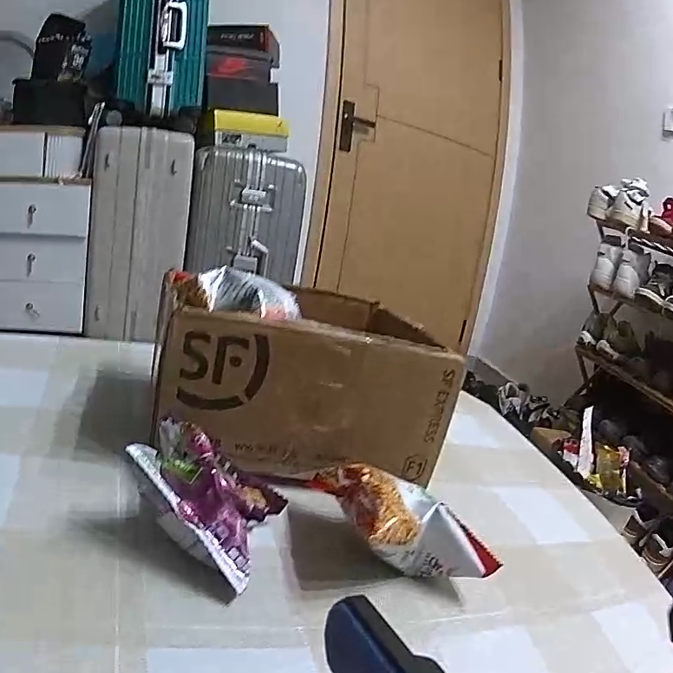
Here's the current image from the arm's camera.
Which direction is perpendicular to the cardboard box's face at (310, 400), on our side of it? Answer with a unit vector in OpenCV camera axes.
[0.26, 0.20, -0.94]
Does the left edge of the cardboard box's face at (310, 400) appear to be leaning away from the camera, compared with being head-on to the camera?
no
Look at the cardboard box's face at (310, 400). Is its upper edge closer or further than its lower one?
closer
